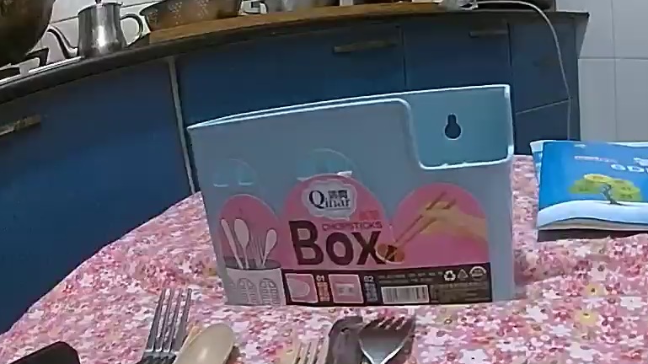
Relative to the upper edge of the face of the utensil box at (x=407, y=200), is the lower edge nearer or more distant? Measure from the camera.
more distant
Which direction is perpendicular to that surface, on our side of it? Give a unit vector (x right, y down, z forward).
(-0.28, 0.23, -0.93)
